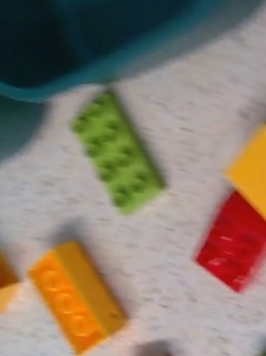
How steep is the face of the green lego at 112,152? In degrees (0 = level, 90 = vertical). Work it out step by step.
Normal (right, down, forward): [-0.63, 0.13, -0.77]
Up: [-0.62, 0.14, -0.77]
Result: 1°

